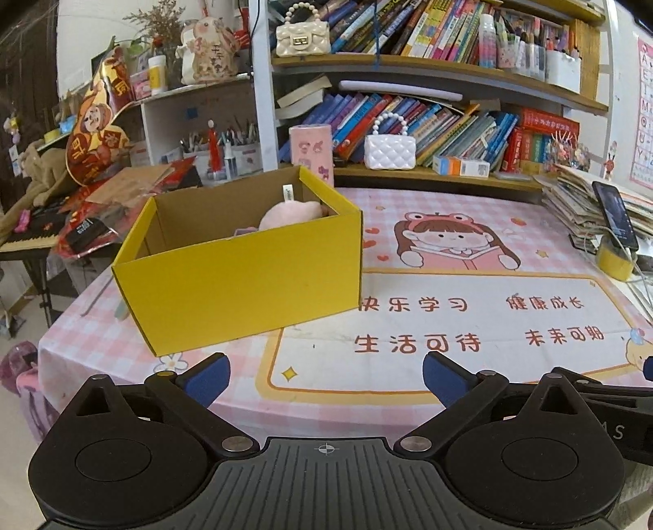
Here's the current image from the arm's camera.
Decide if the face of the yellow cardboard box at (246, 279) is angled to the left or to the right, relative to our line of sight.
Right.

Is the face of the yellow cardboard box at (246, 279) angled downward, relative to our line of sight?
Yes.

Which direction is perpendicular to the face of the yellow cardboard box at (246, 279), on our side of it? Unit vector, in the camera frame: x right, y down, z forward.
[0.33, 0.50, -0.80]

